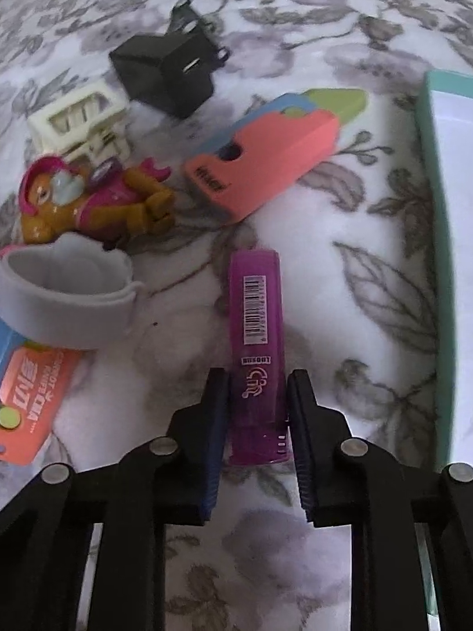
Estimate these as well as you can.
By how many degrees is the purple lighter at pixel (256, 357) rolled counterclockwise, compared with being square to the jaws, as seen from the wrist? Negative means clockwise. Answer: 2
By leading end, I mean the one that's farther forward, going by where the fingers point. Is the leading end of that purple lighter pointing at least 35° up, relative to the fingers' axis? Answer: yes
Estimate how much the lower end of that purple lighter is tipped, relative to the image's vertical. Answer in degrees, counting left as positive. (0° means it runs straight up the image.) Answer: -2
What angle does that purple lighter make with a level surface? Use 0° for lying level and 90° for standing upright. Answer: 3°
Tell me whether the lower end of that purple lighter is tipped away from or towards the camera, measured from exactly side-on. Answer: towards
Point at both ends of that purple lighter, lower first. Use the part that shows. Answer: (259, 464) and (253, 250)
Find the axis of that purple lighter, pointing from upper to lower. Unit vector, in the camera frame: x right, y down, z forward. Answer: [0.01, 0.96, -0.29]
